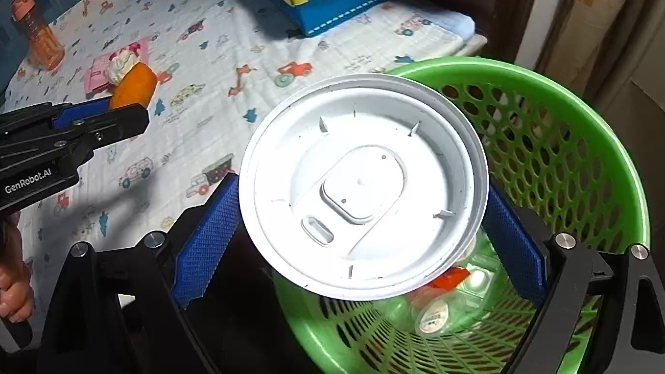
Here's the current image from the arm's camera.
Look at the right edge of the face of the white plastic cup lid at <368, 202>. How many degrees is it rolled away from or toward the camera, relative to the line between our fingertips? 0 deg
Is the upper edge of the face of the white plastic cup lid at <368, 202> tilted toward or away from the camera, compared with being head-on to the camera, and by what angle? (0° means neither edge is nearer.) away from the camera by 18 deg
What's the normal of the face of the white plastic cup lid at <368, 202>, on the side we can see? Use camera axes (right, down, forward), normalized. [-0.07, -0.35, -0.93]
